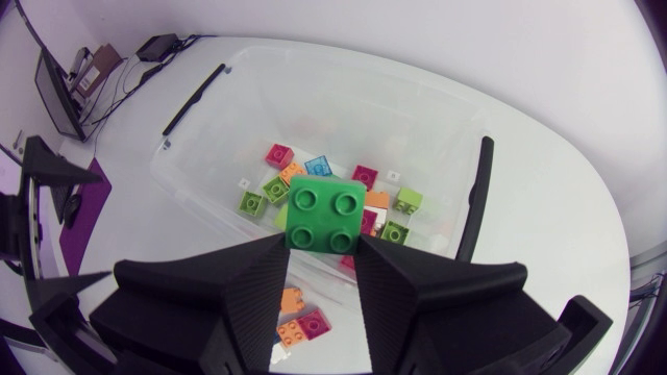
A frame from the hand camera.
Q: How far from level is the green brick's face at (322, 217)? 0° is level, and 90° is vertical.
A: 28 deg
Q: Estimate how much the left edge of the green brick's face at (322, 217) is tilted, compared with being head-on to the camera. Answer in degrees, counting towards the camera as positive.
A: -2
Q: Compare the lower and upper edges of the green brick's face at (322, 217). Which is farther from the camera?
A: lower
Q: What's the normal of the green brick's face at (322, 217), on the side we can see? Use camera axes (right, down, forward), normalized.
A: [0.00, 0.09, -1.00]
